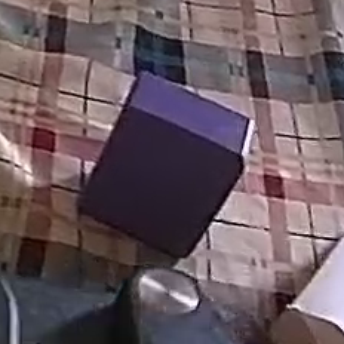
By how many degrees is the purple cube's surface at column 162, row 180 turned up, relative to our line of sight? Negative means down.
-34
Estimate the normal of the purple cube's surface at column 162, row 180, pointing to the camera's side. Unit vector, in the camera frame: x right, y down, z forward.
[-0.18, 0.55, -0.82]
